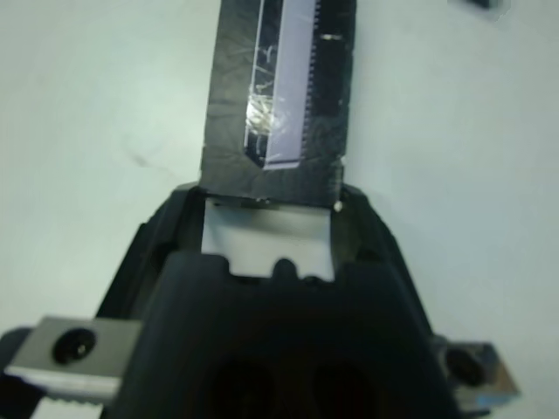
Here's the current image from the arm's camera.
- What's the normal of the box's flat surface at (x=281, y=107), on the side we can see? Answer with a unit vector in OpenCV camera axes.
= [0.02, -0.10, -1.00]
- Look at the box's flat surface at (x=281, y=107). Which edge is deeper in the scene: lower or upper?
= upper
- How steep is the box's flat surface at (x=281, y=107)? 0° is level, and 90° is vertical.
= 4°
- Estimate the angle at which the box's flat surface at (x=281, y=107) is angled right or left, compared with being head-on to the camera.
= right by 1°
